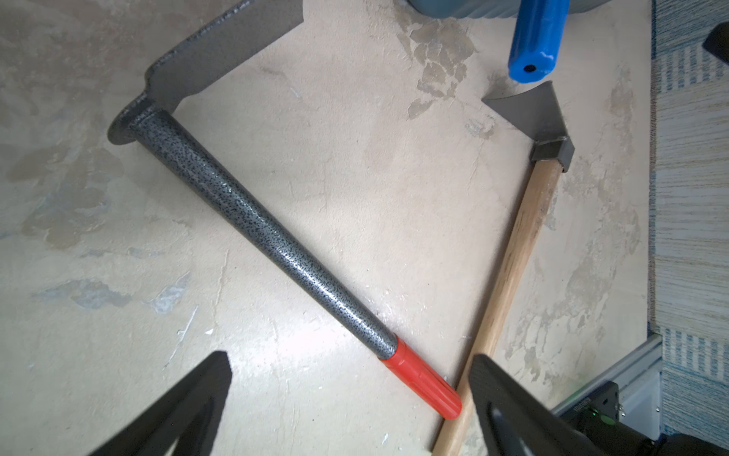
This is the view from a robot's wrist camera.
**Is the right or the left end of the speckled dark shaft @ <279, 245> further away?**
right

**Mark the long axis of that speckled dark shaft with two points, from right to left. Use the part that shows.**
<394, 353> and <140, 113>

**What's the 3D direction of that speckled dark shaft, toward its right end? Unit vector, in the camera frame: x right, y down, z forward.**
x=0.63, y=0.68, z=0.38

